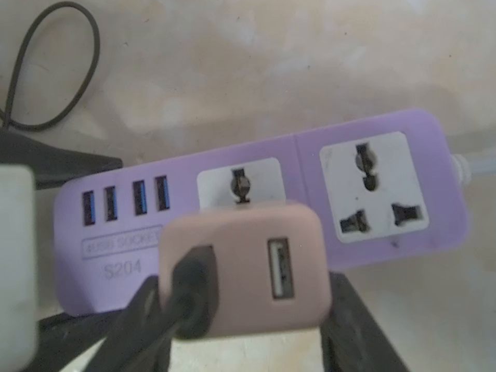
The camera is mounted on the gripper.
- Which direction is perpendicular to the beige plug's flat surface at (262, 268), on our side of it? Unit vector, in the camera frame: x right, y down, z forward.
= [-0.03, -0.02, -1.00]
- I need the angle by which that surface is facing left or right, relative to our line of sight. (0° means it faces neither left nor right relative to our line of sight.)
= 0 degrees
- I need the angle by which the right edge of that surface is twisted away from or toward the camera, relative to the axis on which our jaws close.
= 2 degrees toward
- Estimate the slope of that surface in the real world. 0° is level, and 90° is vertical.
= 6 degrees
